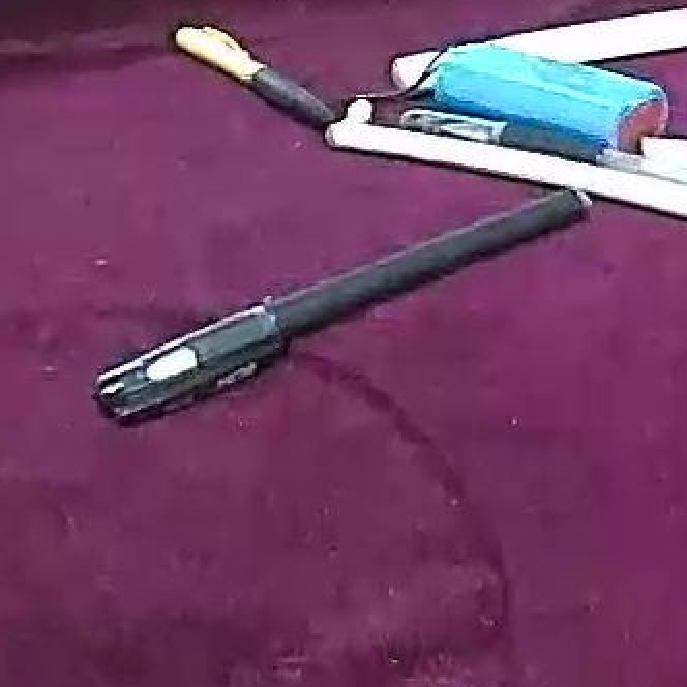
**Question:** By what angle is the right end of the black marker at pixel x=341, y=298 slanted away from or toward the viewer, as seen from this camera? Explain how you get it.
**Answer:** Ends: right x=584, y=196; left x=99, y=409
Axis, left to right (right, down, forward): [0.80, -0.38, 0.47]
Result: away by 30°

